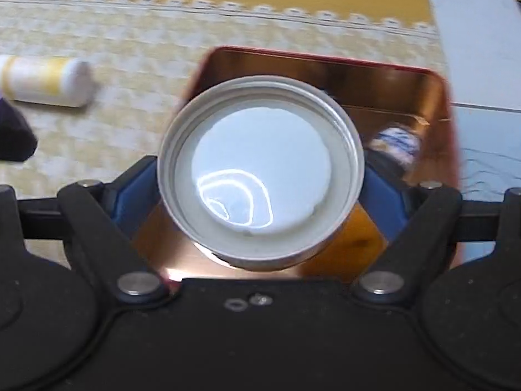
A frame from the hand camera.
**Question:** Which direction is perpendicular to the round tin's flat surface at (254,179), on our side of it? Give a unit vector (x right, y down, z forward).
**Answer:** (-0.08, -0.34, -0.94)

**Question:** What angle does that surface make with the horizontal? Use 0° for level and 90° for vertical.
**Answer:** 8 degrees.

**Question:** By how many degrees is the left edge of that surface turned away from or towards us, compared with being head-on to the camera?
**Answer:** 6 degrees away.

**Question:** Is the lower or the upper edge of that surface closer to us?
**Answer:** Lower.

